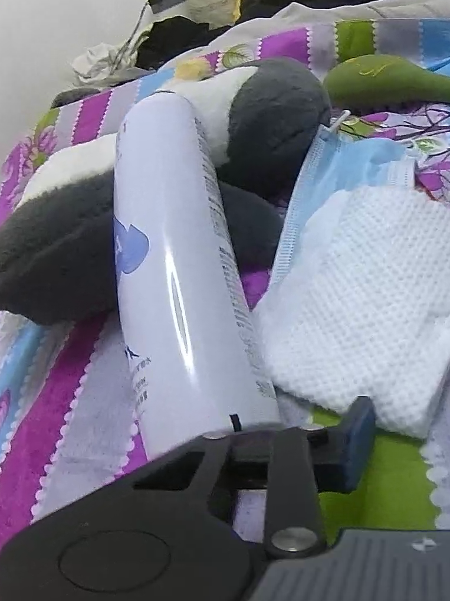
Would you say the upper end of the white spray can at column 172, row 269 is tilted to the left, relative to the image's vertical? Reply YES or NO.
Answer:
YES
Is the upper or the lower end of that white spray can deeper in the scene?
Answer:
upper
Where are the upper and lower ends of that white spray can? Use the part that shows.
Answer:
column 156, row 93 and column 215, row 441
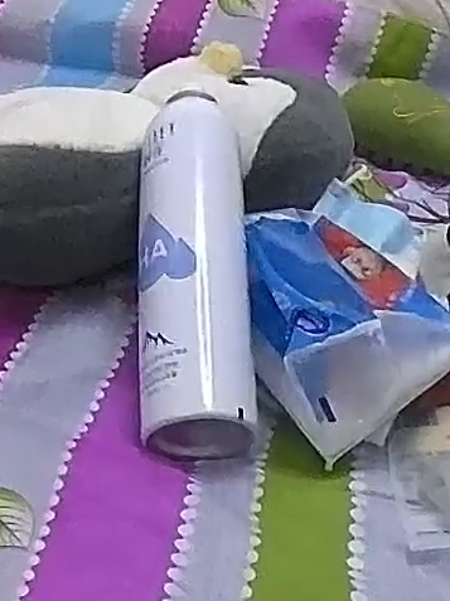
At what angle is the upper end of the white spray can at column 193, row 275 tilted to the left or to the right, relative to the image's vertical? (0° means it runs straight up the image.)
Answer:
left by 1°
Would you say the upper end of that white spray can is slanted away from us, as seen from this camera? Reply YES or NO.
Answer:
YES
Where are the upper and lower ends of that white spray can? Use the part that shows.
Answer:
column 192, row 92 and column 201, row 459
